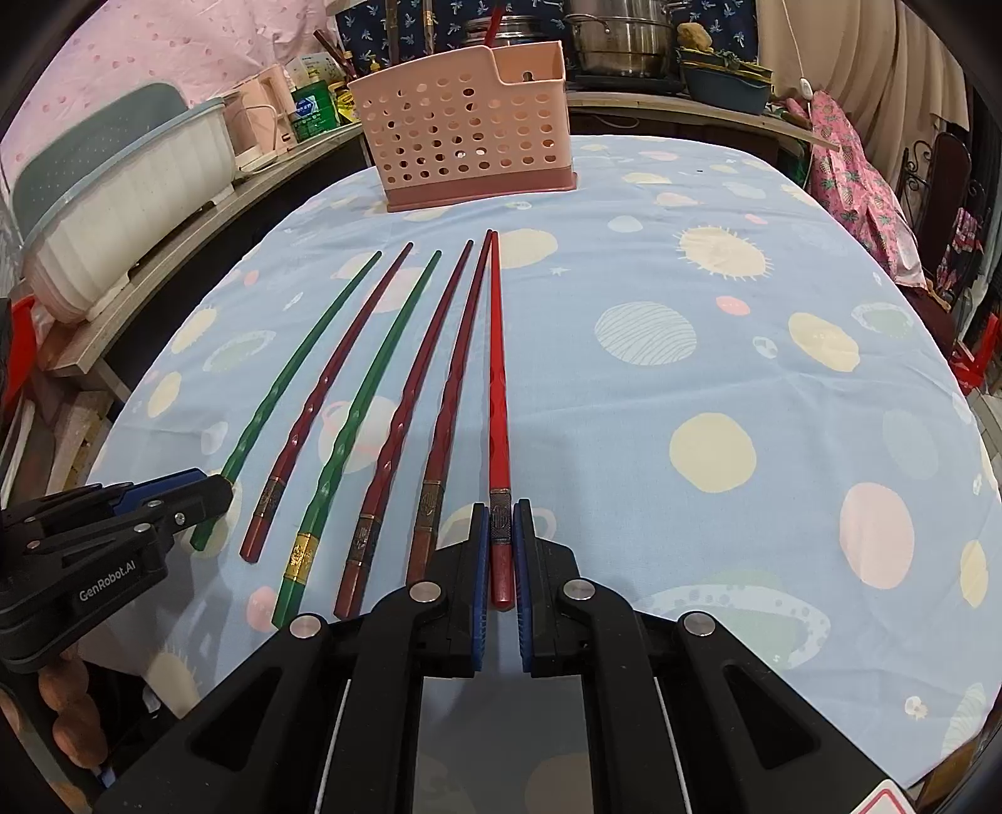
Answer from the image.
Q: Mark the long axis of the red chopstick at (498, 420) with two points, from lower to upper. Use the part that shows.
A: (502, 610) and (495, 231)
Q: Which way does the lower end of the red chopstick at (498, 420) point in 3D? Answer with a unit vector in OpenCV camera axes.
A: [0.02, 0.77, -0.64]
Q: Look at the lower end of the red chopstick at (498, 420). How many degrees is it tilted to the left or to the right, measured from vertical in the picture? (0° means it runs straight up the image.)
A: 1° right.
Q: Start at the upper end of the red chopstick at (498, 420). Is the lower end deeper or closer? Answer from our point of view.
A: Closer.
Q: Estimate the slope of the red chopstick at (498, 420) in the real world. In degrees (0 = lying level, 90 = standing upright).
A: 1°.
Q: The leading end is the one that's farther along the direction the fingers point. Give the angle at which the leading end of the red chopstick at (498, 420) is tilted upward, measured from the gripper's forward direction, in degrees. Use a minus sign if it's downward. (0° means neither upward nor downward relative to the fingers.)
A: 37
